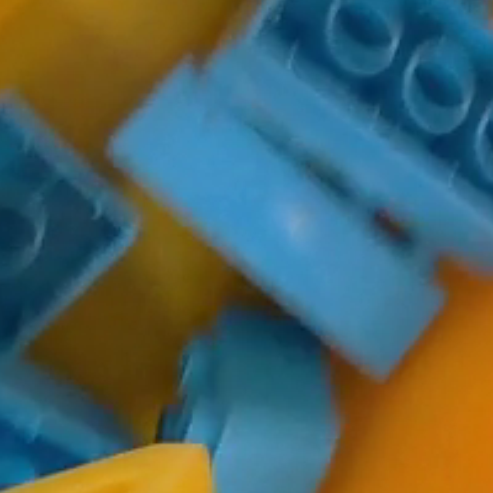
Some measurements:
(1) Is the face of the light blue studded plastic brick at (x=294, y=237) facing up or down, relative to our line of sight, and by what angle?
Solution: Down by 9 deg.
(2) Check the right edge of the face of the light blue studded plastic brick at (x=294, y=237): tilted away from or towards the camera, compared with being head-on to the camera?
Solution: Away.
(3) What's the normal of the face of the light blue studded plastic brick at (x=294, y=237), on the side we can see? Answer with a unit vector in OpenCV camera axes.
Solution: (0.18, 0.16, -0.97)
